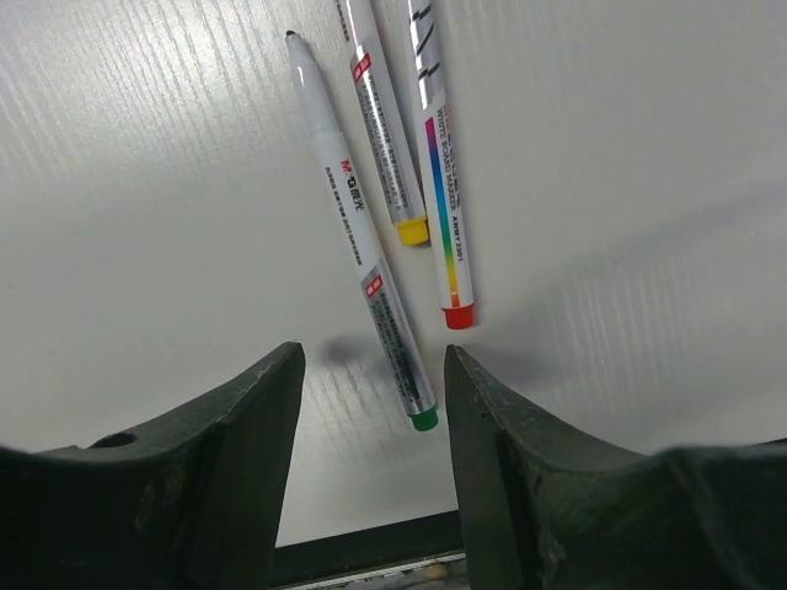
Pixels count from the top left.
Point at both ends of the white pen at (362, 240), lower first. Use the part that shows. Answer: (428, 429) and (289, 30)
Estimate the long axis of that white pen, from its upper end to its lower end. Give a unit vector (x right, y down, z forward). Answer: (0.32, 0.93, 0.20)
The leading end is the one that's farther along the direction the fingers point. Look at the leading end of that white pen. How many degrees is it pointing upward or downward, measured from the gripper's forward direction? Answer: 53 degrees up.
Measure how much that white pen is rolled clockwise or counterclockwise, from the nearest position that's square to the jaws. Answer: 22 degrees CCW.
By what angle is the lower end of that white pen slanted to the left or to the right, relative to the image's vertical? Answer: 19 degrees right.
